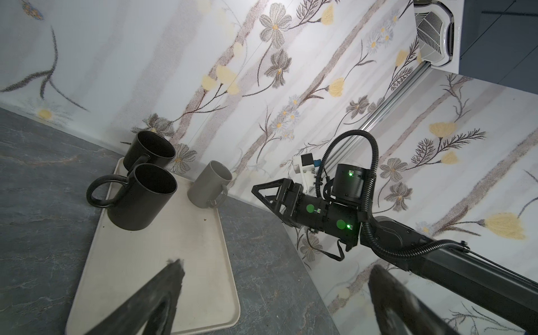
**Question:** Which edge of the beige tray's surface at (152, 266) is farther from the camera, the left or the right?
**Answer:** Right.

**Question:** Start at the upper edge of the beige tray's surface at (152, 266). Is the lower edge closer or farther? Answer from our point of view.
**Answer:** Closer.

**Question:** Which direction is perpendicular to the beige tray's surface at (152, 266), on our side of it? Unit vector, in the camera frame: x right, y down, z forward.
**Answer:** [0.67, -0.71, -0.23]

